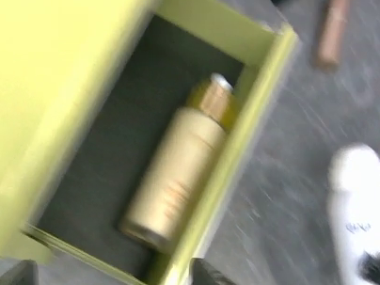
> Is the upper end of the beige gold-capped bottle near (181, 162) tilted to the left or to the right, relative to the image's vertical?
right
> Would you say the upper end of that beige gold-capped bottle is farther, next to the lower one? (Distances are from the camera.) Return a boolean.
true
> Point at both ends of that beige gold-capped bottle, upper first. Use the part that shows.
(225, 78) and (139, 240)
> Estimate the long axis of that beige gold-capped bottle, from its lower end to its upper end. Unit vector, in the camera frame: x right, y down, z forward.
[0.43, -0.82, 0.39]
